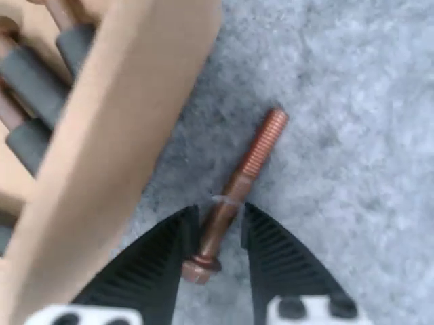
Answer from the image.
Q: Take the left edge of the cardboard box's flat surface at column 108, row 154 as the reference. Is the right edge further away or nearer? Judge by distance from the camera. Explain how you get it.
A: Normal (right, down, forward): x=0.88, y=0.47, z=-0.07
Result: Further away.
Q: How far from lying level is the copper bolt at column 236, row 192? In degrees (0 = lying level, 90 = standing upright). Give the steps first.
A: Ends: lower column 189, row 279; upper column 281, row 108
Axis, upper to lower (right, down, forward): x=-0.46, y=0.88, z=0.08
Up: x=-0.12, y=0.11, z=-0.99
Result: 4°.
